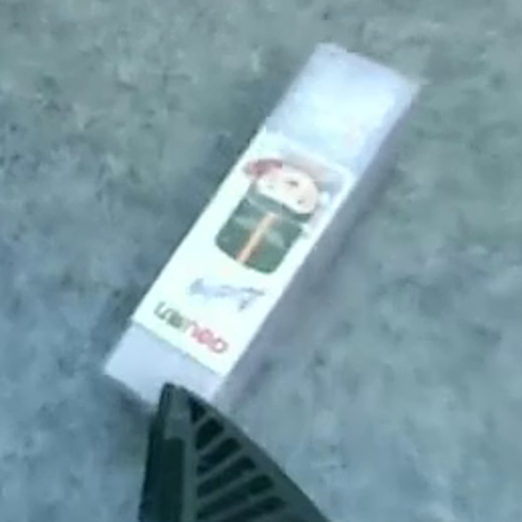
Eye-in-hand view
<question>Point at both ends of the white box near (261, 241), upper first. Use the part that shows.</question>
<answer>(381, 64) and (150, 406)</answer>
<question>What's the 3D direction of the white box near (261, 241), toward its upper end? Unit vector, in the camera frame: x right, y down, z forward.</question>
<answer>x=0.52, y=-0.81, z=0.28</answer>
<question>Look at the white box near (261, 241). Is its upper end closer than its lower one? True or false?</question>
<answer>false</answer>
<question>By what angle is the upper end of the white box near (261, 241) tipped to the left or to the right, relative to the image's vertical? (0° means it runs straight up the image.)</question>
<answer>34° right</answer>
